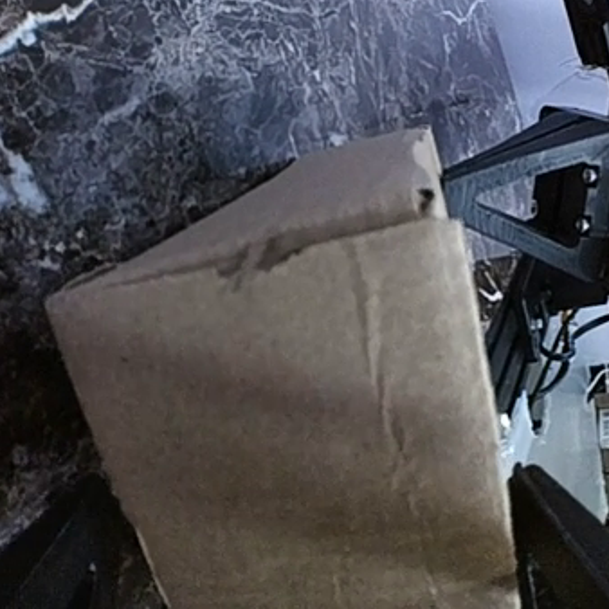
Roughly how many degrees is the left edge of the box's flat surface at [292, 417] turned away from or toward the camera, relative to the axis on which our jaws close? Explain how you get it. Normal (right, down, forward): [-0.19, 0.28, -0.94]
Line between the fingertips: [1.00, -0.02, -0.01]
Result: 11 degrees away
